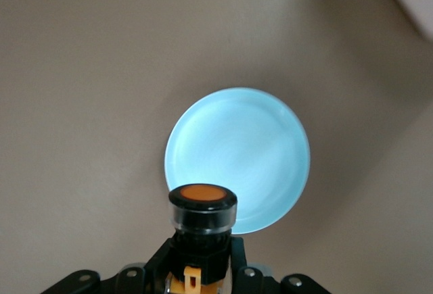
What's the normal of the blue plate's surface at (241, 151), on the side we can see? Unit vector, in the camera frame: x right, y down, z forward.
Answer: [0.15, 0.09, -0.98]
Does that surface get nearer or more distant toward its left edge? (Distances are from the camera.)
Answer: nearer
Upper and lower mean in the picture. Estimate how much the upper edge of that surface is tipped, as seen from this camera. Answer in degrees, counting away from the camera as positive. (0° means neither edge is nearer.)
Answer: -6
